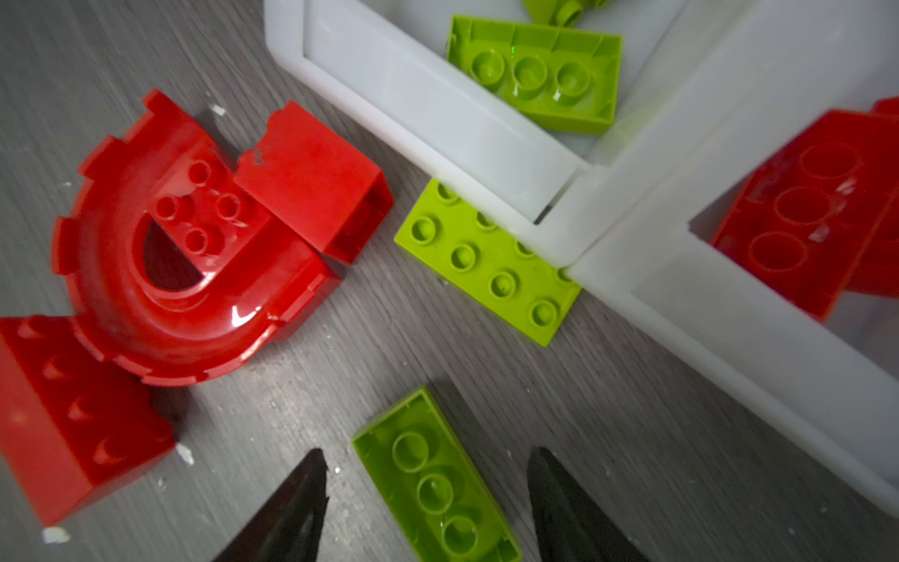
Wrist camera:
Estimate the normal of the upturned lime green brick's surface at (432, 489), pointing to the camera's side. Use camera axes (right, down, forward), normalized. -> (-0.02, -0.08, -1.00)
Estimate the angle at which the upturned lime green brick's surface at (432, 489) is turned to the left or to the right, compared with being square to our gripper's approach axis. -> 6° to the left
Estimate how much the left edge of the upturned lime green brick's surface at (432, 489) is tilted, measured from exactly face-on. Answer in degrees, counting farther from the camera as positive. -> 5
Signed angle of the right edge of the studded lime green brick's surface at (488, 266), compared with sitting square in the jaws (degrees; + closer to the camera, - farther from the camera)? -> 2
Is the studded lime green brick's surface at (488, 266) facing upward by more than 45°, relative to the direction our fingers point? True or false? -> false
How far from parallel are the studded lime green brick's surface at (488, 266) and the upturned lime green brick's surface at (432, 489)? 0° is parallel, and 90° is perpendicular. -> 3°
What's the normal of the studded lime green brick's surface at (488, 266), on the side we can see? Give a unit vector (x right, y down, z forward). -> (0.03, -0.08, -1.00)
